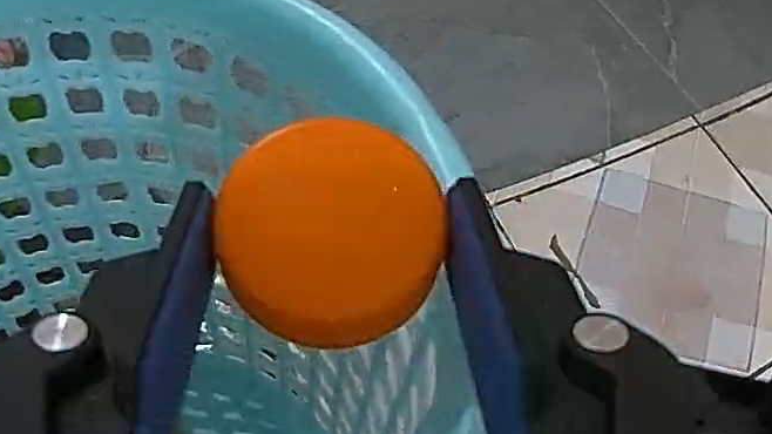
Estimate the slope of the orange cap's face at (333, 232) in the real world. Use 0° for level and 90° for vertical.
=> 21°
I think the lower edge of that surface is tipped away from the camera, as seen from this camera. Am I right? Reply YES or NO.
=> NO
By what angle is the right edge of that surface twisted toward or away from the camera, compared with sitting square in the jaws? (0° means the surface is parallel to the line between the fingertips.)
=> toward the camera by 4°
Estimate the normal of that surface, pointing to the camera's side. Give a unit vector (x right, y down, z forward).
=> (0.02, -0.26, -0.97)
